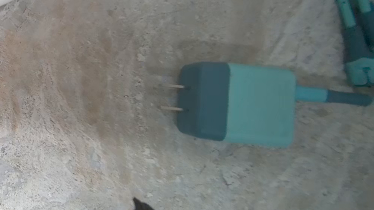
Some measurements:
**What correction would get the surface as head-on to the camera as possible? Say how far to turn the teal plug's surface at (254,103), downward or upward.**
Turn it up by 2 degrees.

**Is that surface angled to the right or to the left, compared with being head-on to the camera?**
Right.

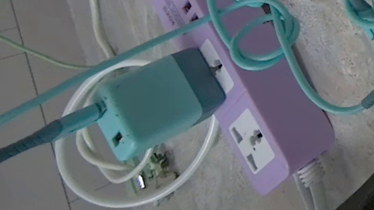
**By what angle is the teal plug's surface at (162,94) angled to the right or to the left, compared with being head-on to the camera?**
Right by 14 degrees.

